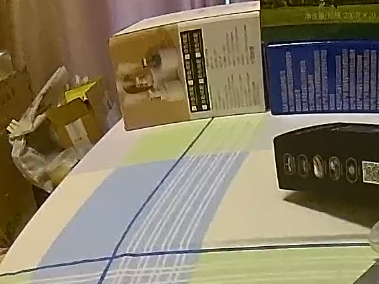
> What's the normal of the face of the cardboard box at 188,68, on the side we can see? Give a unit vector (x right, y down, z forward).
(-0.22, 0.36, -0.91)
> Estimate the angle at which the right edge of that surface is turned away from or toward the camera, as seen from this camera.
14 degrees toward
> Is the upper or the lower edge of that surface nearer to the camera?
upper
